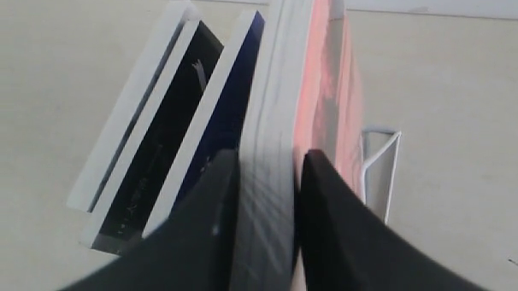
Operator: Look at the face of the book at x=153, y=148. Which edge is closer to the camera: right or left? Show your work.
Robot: Normal (right, down, forward): (0.85, 0.18, -0.49)
Result: left
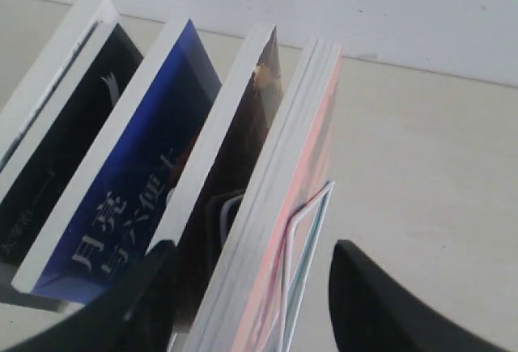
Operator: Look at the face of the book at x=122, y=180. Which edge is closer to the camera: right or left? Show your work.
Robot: Normal (right, down, forward): (0.91, 0.26, -0.33)
Result: left
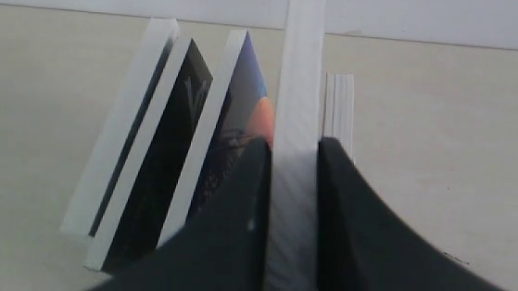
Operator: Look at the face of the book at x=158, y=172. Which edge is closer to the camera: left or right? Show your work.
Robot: Normal (right, down, forward): (0.95, 0.12, -0.28)
Result: left
